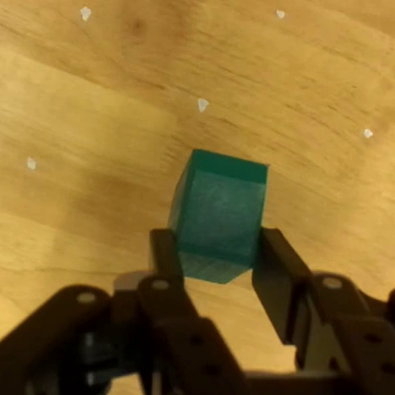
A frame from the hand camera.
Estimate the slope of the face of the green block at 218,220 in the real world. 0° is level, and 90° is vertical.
24 deg.

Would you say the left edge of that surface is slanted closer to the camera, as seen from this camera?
Yes.

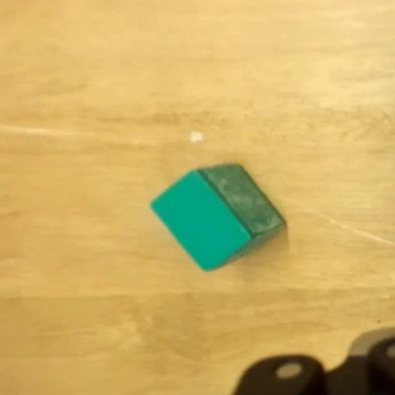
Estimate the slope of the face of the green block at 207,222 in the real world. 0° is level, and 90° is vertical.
2 deg.

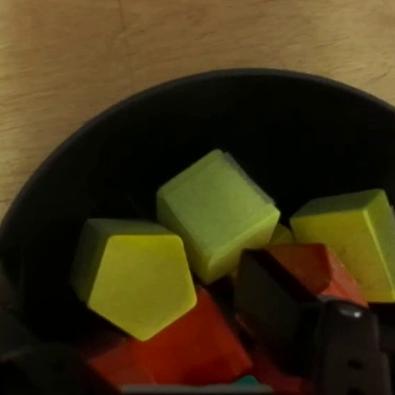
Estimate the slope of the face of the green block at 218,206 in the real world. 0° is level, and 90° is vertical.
23 deg.

